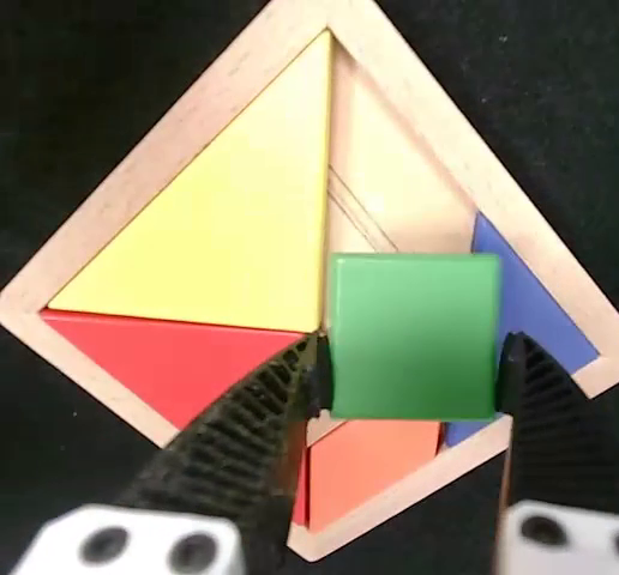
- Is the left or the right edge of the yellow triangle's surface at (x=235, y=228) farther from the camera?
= left
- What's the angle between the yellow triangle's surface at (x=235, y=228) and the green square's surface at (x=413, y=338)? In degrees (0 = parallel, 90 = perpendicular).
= 14 degrees
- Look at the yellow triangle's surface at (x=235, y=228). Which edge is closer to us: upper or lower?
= upper
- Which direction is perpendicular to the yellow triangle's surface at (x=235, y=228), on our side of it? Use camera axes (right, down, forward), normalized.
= [-0.14, 0.42, -0.90]
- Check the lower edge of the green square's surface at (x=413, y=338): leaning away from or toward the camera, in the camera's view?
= away
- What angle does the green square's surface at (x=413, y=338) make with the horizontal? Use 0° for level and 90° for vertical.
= 14 degrees
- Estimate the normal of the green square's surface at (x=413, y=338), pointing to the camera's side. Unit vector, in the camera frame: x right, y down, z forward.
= [-0.20, 0.20, -0.96]
